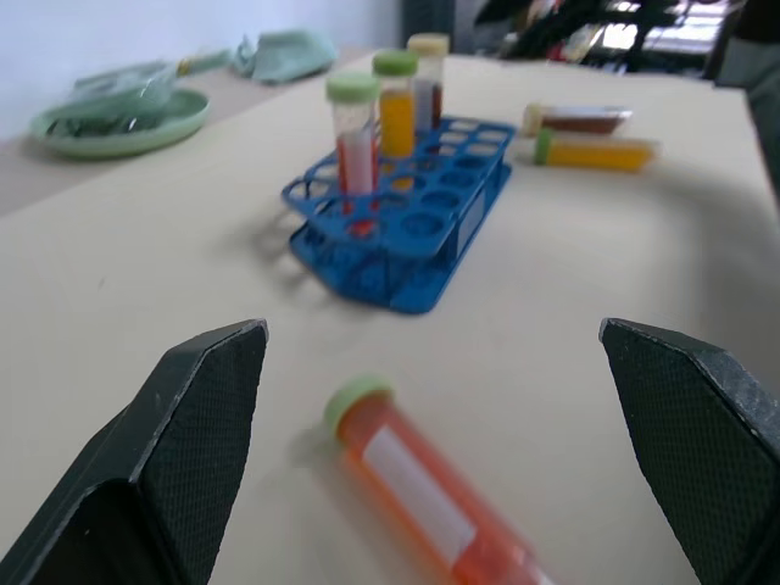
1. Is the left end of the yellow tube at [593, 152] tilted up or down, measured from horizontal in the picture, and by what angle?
4° up
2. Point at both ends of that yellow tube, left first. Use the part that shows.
[536, 148] and [654, 157]
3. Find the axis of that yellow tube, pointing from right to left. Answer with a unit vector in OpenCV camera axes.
[-0.98, -0.11, 0.15]
